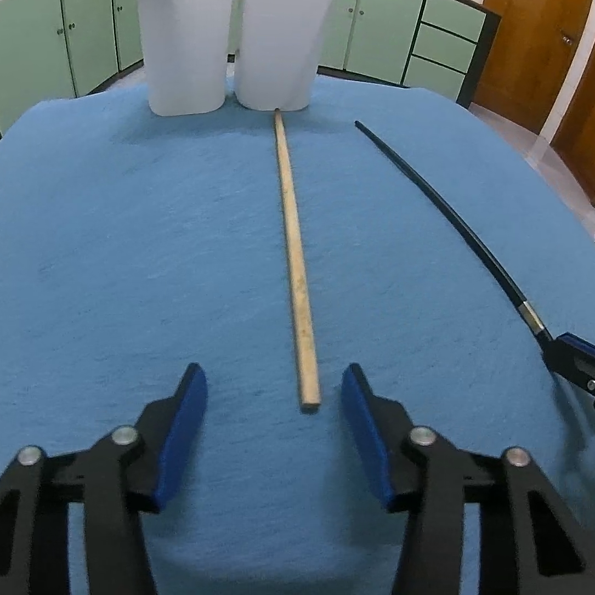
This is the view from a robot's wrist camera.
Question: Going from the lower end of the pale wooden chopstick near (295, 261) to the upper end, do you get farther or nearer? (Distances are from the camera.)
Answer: farther

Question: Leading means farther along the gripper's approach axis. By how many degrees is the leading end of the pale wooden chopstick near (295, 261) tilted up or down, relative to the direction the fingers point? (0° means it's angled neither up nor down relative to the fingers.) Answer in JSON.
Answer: {"direction": "up", "degrees": 40}

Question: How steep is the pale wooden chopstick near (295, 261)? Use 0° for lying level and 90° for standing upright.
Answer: 1 degree

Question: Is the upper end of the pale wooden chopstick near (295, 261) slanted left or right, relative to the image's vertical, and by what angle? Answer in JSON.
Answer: {"direction": "left", "degrees": 6}

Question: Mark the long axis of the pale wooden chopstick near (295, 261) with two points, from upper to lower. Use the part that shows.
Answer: (277, 110) and (310, 411)

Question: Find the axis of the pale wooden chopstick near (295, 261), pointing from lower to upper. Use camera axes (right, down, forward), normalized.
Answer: (-0.08, -0.83, 0.55)

